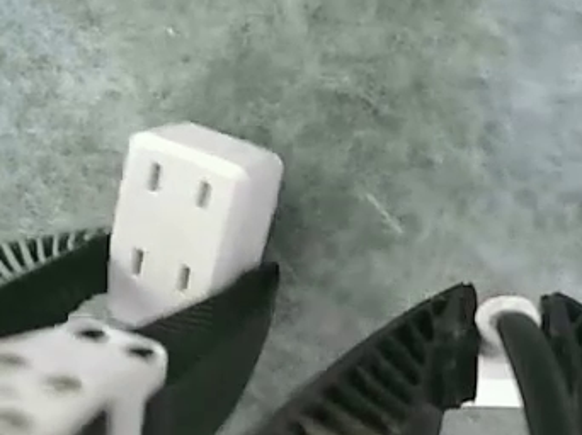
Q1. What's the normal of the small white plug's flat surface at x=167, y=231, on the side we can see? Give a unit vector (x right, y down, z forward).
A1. x=-0.55, y=0.20, z=-0.81

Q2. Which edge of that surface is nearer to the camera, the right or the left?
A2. the right edge

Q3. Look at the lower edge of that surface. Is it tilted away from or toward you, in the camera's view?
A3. away from me

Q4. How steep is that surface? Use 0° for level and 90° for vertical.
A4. 12°

